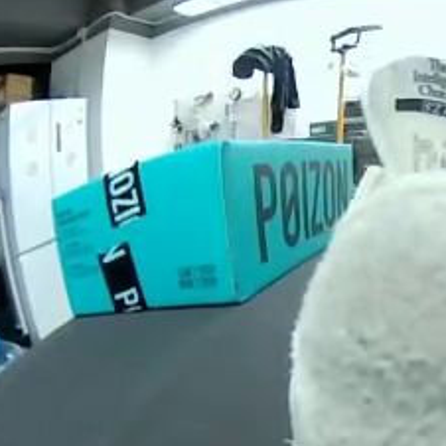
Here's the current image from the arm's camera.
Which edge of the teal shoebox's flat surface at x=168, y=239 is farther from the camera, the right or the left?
left

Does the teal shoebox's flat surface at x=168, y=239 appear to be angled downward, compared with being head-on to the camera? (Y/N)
Y

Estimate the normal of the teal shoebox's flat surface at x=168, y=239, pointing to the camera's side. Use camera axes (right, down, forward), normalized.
(-0.52, 0.17, -0.84)

